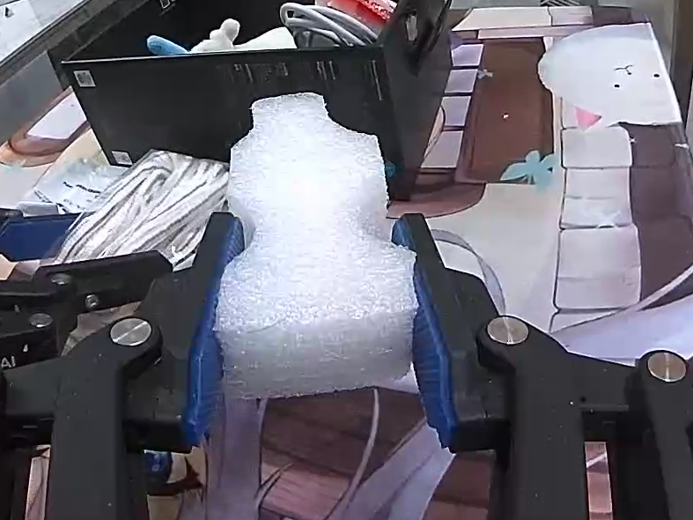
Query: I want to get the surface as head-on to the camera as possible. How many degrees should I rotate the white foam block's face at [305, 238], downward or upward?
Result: Turn it 50 degrees down
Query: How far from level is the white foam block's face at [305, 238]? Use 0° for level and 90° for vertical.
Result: 11 degrees
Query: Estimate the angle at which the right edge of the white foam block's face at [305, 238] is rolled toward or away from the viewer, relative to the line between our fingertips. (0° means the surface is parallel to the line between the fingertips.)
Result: 3 degrees toward
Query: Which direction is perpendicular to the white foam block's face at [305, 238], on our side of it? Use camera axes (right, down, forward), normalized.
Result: (-0.02, -0.74, -0.67)
